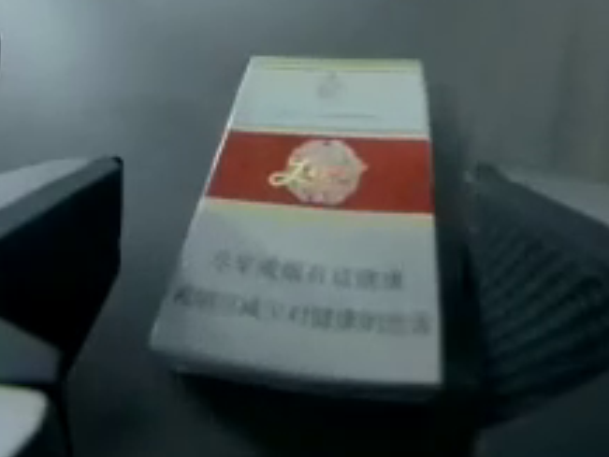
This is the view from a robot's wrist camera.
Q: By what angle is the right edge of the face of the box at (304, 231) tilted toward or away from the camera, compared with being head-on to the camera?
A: 4 degrees toward.
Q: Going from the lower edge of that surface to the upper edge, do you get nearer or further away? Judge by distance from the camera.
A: Further away.
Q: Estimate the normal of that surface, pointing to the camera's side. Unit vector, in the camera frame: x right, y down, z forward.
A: x=-0.06, y=-0.46, z=-0.89
